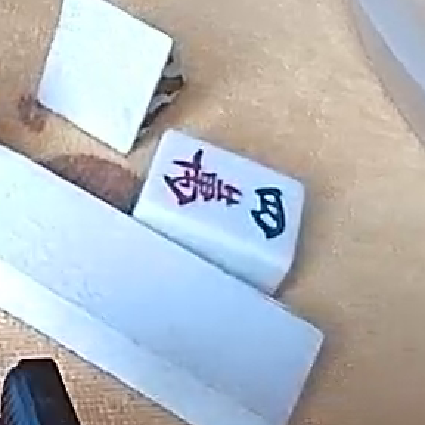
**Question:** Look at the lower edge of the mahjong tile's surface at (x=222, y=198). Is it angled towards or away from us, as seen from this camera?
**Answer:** Towards

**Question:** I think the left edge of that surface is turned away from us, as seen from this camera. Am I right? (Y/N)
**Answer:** N

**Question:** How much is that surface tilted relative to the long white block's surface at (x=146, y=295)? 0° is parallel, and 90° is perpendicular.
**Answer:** 0°

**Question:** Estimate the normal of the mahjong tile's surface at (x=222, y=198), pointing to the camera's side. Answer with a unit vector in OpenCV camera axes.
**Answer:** x=0.34, y=-0.62, z=-0.71

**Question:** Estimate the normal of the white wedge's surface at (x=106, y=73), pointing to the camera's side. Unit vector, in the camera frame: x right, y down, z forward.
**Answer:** x=-0.40, y=0.60, z=-0.69

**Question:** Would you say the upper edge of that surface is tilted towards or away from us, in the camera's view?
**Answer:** Towards

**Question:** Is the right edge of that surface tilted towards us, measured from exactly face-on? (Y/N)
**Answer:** Y

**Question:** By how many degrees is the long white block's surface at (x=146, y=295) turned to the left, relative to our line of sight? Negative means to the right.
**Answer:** -21

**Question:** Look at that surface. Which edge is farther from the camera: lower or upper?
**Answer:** Upper

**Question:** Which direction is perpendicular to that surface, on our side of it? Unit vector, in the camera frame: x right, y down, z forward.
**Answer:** x=0.34, y=-0.63, z=-0.70

